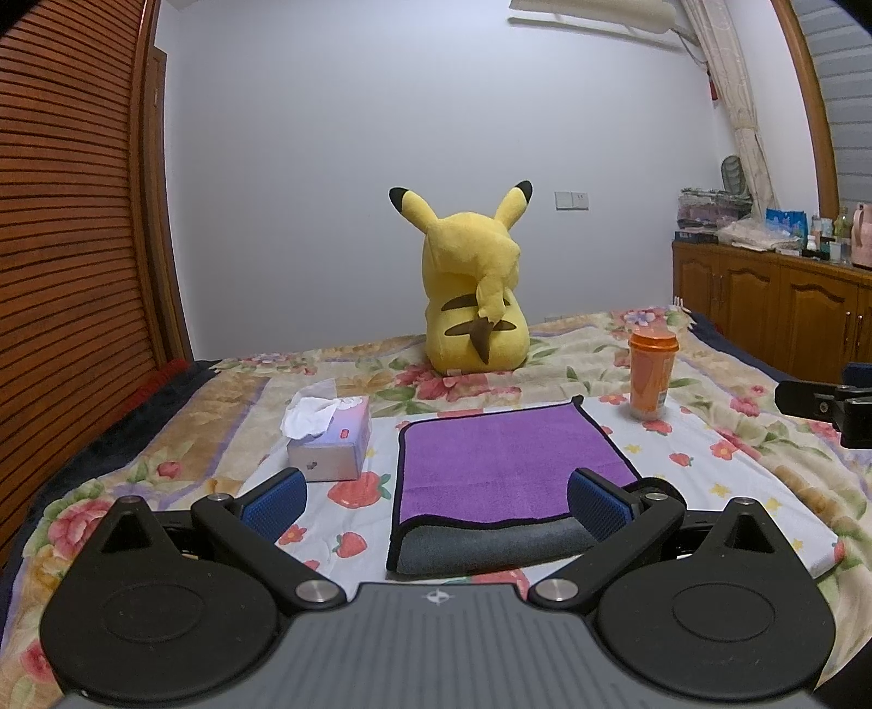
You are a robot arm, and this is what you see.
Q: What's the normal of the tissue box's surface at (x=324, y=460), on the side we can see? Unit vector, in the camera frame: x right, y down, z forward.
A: x=0.03, y=0.23, z=-0.97
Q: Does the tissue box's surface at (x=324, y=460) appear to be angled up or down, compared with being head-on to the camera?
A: Down.
